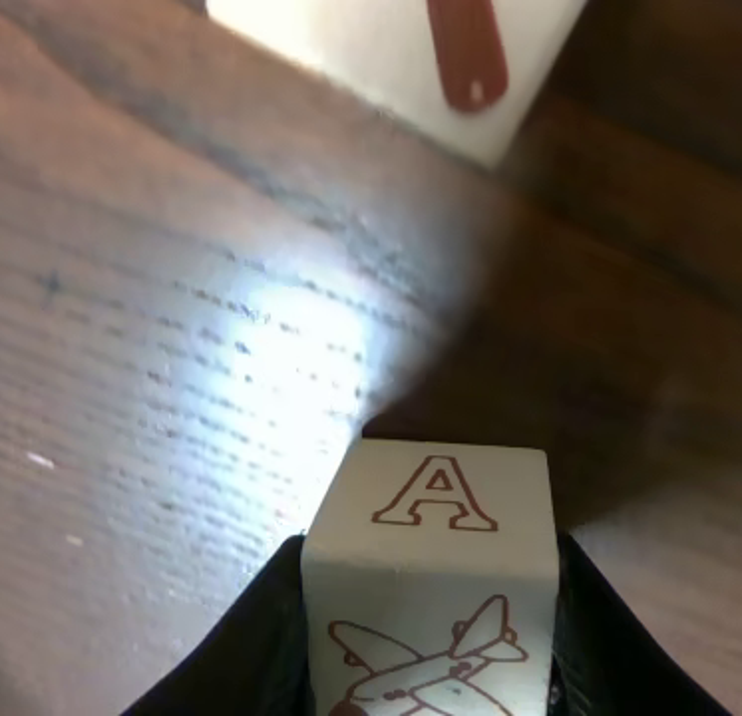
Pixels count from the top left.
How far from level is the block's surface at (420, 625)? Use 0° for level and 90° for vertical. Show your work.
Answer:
Normal (right, down, forward): (-0.17, 0.29, -0.94)
Up: (-0.24, 0.37, -0.90)
Result: 7°
